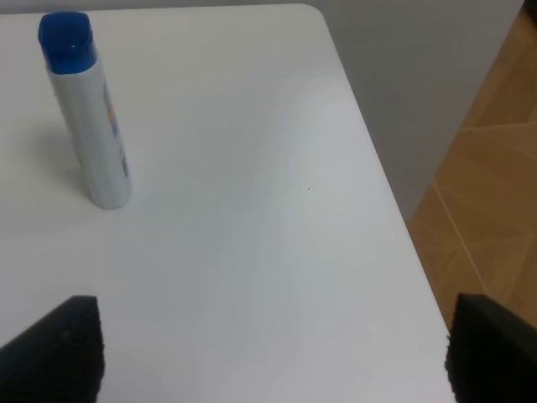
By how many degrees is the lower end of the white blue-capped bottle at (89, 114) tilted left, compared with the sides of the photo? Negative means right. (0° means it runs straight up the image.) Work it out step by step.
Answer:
Ends: lower (118, 207); upper (57, 12)
Result: -17
